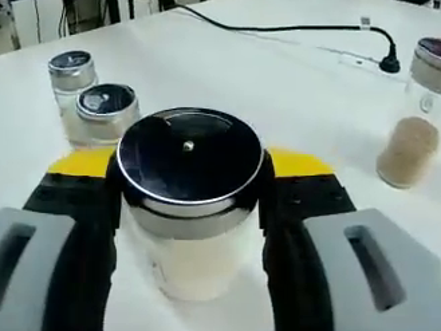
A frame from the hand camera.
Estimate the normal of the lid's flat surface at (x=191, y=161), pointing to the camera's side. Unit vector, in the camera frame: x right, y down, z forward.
x=0.00, y=-0.65, z=-0.76
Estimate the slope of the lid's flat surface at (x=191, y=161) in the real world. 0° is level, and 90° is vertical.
3°
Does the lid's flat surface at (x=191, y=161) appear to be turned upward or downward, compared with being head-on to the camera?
up
